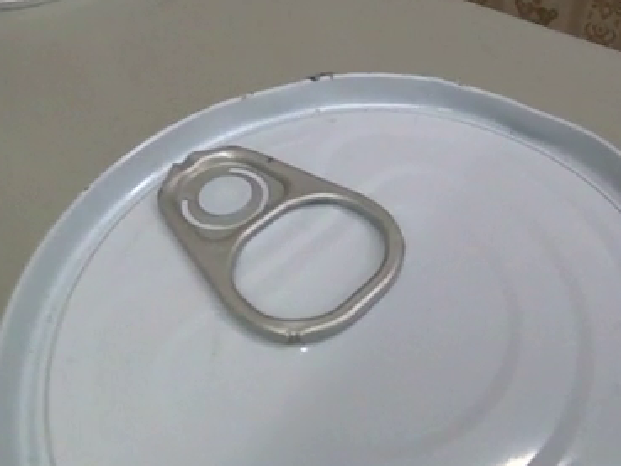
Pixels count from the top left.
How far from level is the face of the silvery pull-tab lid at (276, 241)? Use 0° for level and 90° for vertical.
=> 5 deg
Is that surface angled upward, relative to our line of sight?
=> yes
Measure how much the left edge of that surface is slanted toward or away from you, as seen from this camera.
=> 6 deg away from me
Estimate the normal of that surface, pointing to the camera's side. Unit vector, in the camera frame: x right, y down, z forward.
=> (-0.05, -0.58, -0.82)
